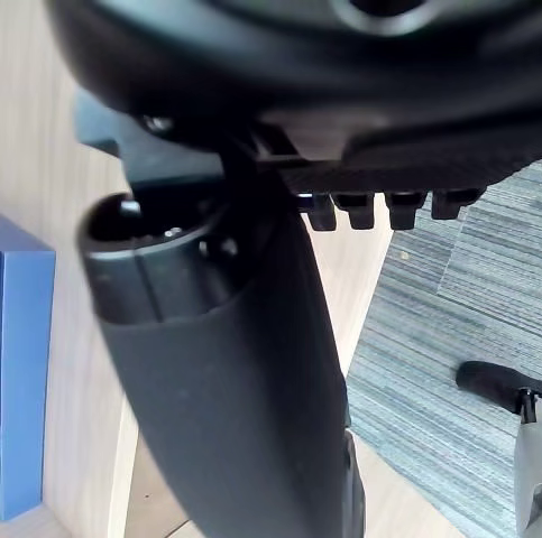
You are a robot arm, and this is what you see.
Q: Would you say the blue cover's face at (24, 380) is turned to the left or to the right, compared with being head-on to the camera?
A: Right.
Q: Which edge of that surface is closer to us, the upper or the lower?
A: Upper.
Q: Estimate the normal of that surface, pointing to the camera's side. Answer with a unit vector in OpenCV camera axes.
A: x=0.67, y=0.37, z=-0.64
